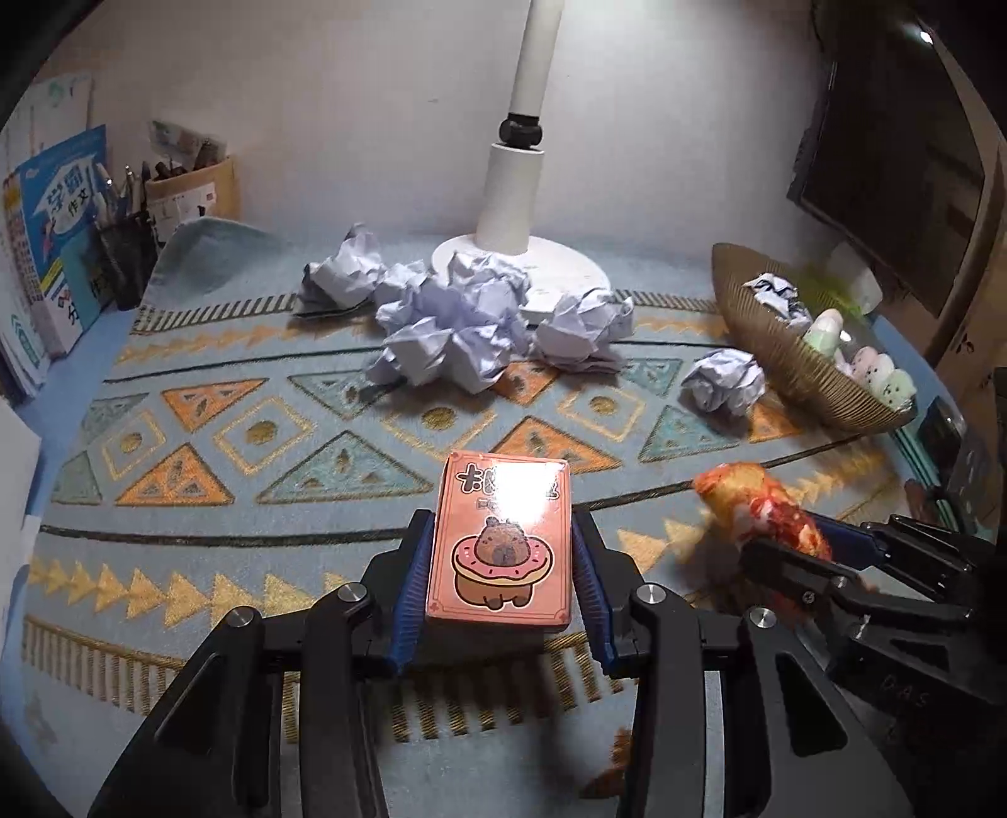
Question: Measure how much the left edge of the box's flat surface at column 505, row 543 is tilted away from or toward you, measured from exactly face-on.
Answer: 4 degrees toward

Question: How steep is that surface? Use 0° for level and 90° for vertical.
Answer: 6 degrees

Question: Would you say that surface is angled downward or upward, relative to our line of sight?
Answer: up

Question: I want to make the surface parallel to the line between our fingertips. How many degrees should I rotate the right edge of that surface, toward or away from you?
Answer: turn it 3 degrees toward me

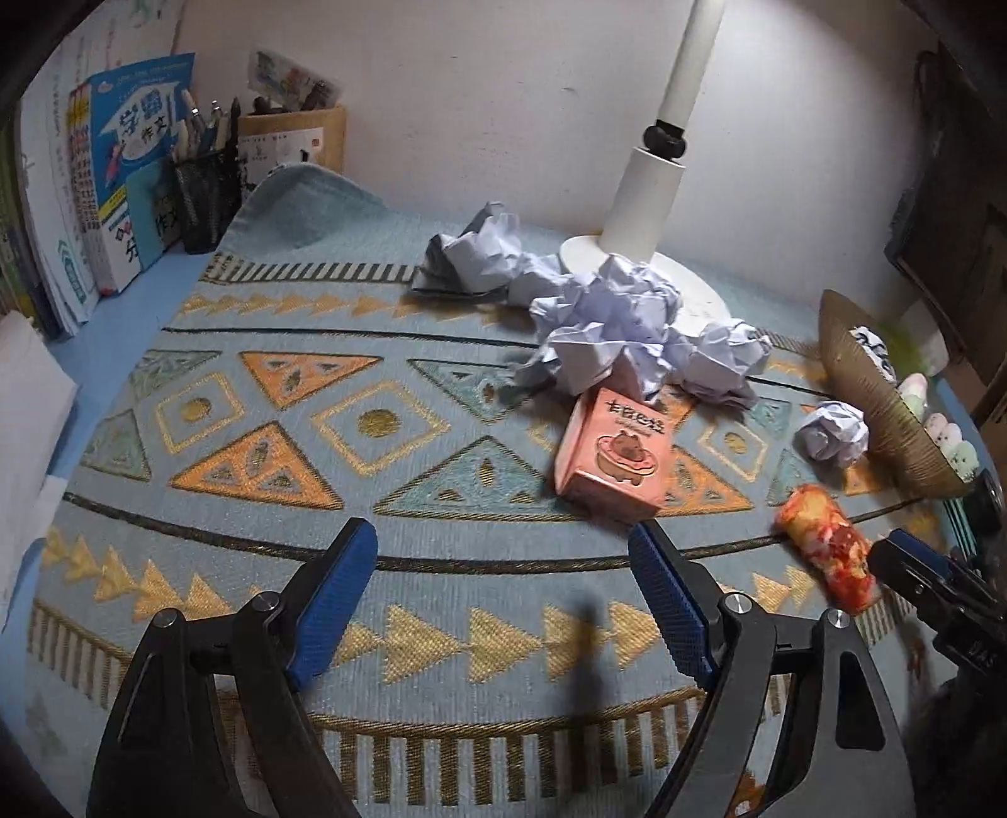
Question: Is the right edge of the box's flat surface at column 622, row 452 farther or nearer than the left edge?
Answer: farther

